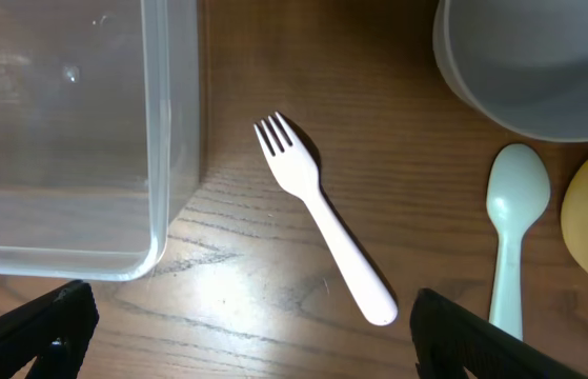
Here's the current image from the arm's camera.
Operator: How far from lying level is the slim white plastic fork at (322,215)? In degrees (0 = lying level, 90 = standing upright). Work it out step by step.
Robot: Ends: upper (264,118); lower (388,324)
Axis, lower to upper (right, down, forward): [-0.51, -0.83, -0.21]
Up: [0.01, 0.22, -0.98]
Result: 1°
